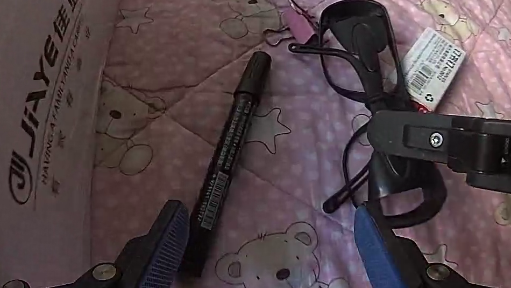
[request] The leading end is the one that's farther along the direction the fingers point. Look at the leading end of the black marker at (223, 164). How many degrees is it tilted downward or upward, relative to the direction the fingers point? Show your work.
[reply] Ends: upper (261, 51); lower (188, 277)
Axis, lower to upper (right, down, forward): x=0.25, y=-0.87, z=0.43
Fingers: x=0.03, y=-0.33, z=0.94
Result: up by 44°
